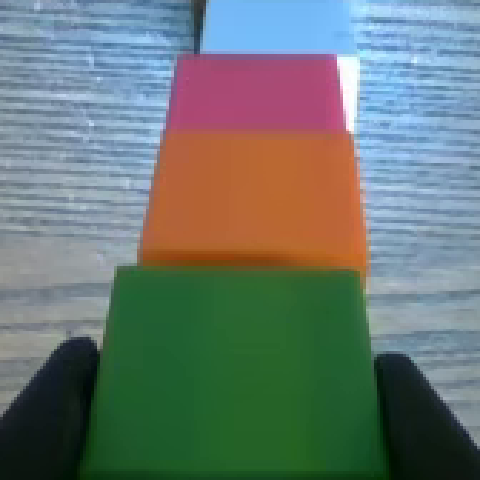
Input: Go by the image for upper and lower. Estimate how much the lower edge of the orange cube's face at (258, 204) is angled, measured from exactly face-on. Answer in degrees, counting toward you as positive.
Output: 53
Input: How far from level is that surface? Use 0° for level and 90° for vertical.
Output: 88 degrees
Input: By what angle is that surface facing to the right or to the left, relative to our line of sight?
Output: 0 degrees
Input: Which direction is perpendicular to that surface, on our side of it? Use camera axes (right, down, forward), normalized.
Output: (-0.01, -0.77, -0.64)
